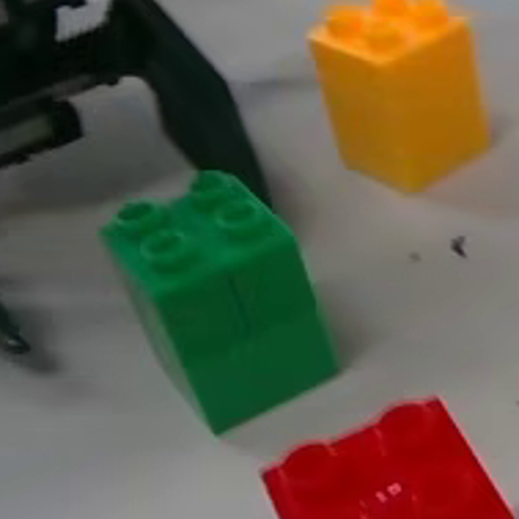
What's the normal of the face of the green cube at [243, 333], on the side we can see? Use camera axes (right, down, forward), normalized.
[0.33, 0.34, -0.88]
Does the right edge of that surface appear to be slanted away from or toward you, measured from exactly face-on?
away
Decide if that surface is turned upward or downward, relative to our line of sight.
down
